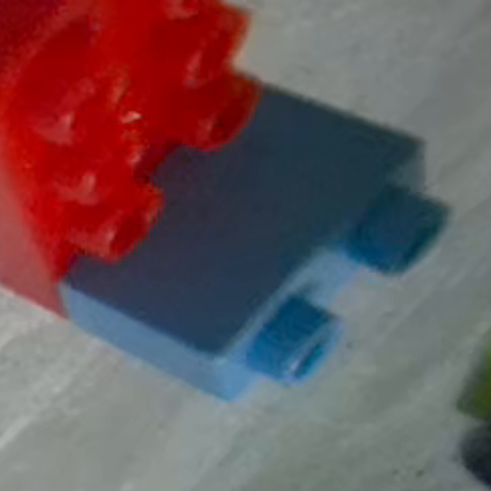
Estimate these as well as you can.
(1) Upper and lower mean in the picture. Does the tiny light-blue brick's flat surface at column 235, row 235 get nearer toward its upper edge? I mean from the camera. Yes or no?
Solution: No
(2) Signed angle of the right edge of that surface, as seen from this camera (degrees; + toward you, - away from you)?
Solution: -6
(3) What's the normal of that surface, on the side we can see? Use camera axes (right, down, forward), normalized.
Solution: x=0.10, y=-0.37, z=-0.92
